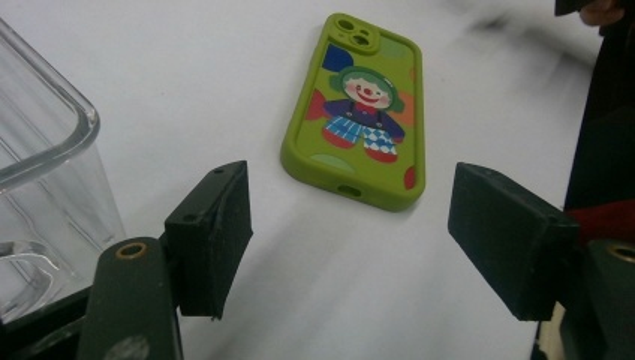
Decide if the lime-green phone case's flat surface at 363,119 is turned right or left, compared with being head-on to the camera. Right
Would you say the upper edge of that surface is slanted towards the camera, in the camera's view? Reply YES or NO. NO
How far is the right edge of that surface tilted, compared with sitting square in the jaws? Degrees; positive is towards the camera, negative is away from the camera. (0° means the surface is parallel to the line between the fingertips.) -16
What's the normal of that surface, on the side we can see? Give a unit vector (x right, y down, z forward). [0.28, -0.56, -0.78]
